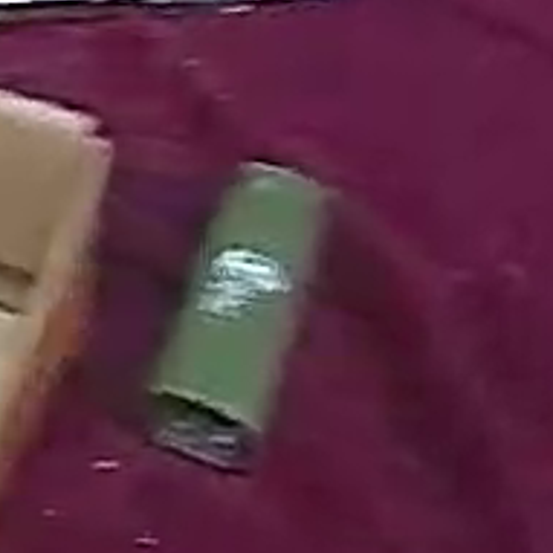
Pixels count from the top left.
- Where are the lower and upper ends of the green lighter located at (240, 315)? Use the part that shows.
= (189, 462) and (286, 166)
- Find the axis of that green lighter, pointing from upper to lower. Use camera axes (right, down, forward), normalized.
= x=-0.21, y=0.53, z=-0.82
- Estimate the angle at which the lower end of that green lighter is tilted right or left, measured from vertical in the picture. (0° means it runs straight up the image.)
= 18 deg left
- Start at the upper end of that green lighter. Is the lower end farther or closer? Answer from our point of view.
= closer
